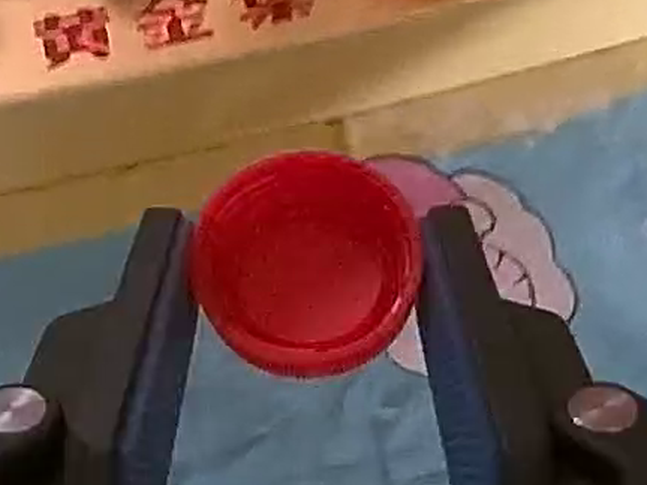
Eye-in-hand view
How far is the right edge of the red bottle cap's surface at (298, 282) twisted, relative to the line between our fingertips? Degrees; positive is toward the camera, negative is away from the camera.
-7
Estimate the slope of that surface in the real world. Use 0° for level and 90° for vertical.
10 degrees.
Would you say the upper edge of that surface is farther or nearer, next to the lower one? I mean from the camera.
Farther.
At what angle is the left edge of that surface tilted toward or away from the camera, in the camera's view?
Toward by 8 degrees.
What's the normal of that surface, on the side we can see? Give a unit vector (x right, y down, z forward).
[0.15, -0.35, -0.92]
